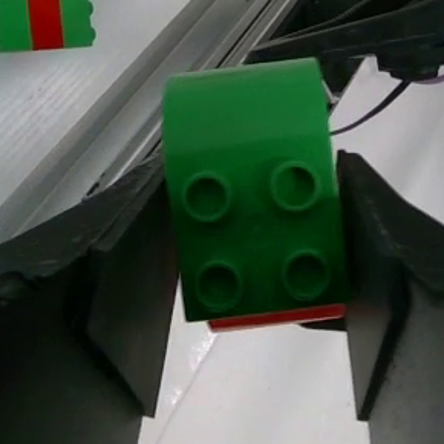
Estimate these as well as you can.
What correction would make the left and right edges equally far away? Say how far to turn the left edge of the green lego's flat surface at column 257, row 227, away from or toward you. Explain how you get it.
Normal (right, down, forward): x=-0.05, y=0.17, z=-0.98
Result: 0°
